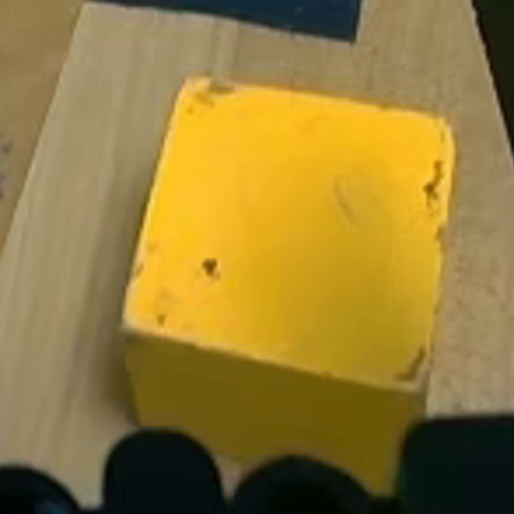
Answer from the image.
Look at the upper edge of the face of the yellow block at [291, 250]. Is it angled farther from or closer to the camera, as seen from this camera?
farther

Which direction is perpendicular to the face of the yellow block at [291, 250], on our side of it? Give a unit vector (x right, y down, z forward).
[0.05, -0.43, -0.90]

